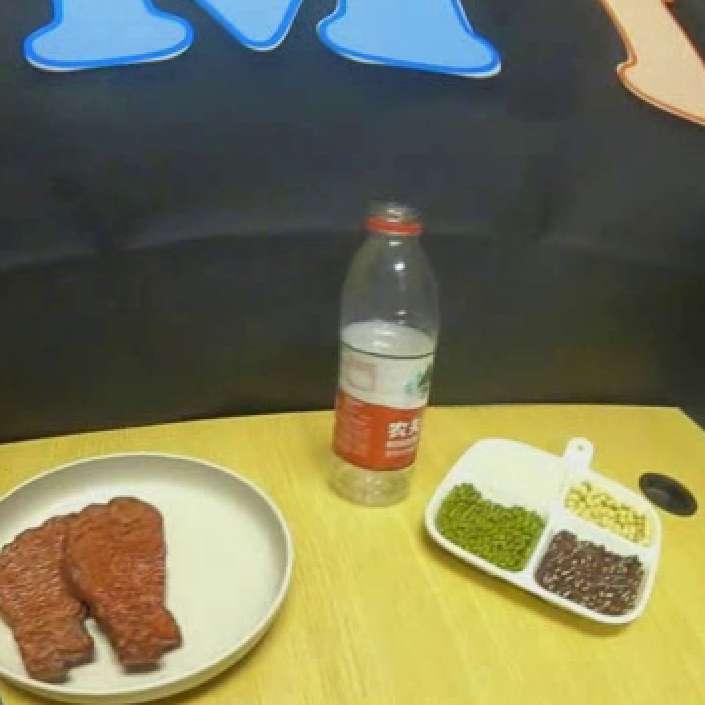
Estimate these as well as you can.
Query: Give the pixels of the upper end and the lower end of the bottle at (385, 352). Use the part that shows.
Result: (392, 202) and (364, 504)
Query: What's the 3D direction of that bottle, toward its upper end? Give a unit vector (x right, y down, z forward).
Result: [0.09, -0.97, -0.21]
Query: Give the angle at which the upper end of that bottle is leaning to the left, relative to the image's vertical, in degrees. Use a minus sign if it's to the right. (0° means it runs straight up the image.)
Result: -5
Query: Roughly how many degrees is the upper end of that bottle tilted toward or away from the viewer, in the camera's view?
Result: 13° toward the viewer
